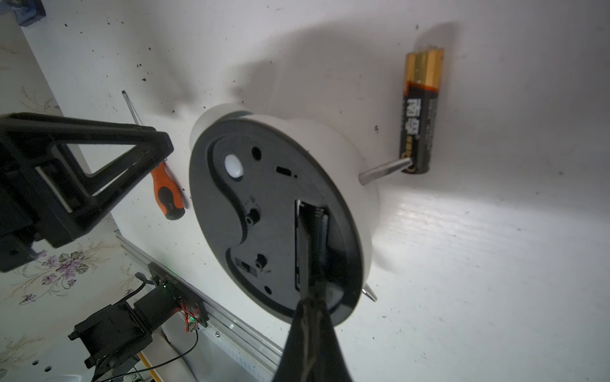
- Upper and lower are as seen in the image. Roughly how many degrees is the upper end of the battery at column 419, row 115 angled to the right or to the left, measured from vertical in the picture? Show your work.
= Ends: upper column 423, row 48; lower column 415, row 173
Result: 4° to the right
